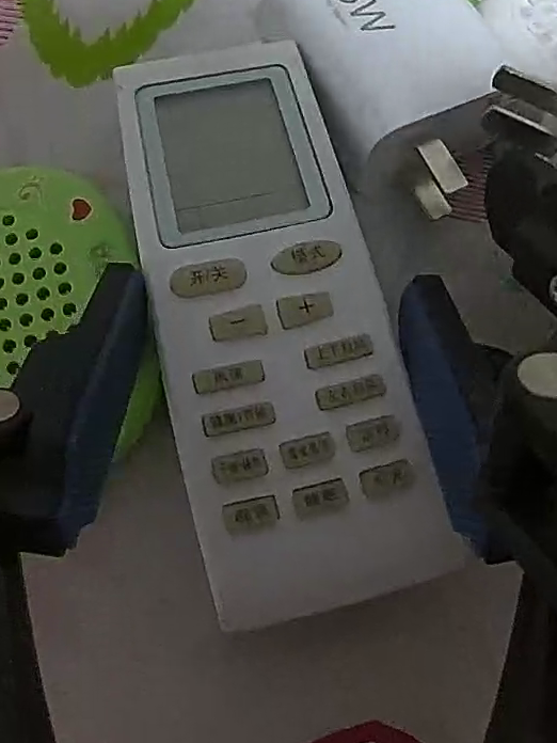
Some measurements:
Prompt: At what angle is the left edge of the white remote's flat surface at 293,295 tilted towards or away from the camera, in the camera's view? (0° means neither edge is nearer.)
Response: 3° towards

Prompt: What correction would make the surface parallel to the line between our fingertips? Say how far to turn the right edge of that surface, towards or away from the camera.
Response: 0°

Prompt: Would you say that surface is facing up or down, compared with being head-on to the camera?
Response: up

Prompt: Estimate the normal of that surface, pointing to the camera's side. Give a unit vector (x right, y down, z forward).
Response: x=0.02, y=-0.22, z=-0.98

